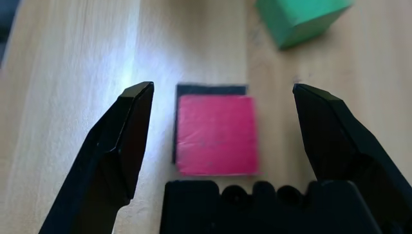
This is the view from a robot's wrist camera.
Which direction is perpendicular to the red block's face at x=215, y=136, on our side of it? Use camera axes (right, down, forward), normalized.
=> [0.06, -0.18, -0.98]
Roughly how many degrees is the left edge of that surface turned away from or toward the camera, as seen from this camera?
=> 5 degrees toward
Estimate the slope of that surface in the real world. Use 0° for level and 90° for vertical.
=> 1 degree
